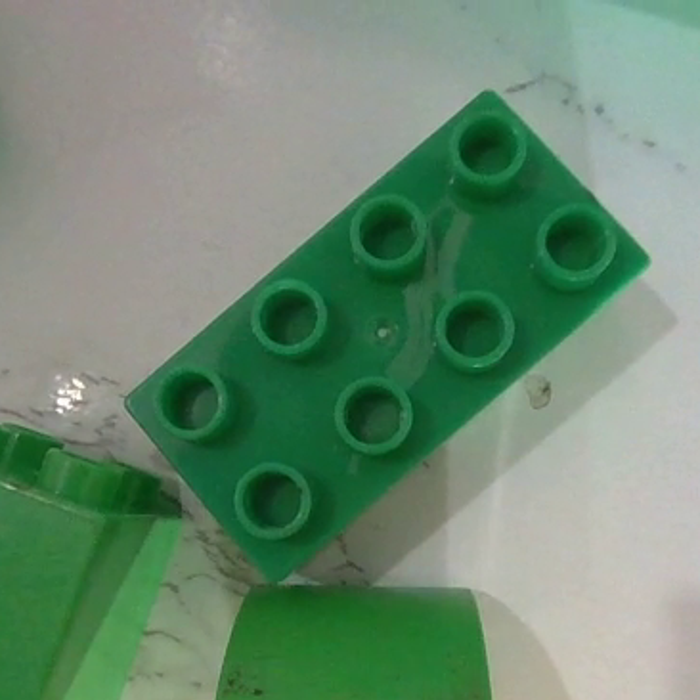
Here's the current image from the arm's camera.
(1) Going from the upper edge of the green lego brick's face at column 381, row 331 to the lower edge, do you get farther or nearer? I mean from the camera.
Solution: nearer
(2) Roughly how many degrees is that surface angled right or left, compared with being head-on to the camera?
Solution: left by 1 degree
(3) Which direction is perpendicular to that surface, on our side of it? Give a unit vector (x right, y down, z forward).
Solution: [-0.06, -0.20, -0.98]
